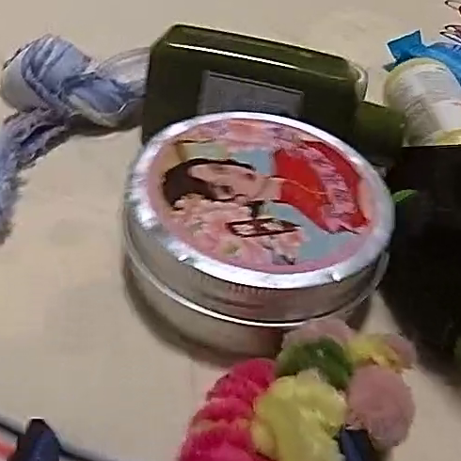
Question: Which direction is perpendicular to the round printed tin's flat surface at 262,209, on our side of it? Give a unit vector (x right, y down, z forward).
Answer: x=0.11, y=-0.68, z=-0.72

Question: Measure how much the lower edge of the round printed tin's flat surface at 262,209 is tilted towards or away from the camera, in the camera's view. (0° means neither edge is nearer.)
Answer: Towards by 46°

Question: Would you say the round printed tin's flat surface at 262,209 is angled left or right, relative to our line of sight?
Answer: Right

